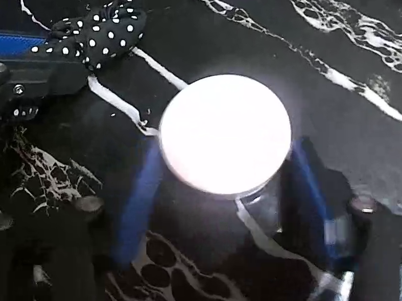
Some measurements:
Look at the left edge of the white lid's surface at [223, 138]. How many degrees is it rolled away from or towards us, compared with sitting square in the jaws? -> Away from us by 3 degrees.
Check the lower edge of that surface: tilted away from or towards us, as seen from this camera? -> Towards us.
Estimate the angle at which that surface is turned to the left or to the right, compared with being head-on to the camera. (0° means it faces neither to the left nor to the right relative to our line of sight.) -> To the left by 3 degrees.
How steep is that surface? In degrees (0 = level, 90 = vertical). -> 1 degree.
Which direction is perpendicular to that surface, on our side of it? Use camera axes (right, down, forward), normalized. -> x=-0.12, y=-0.31, z=-0.94
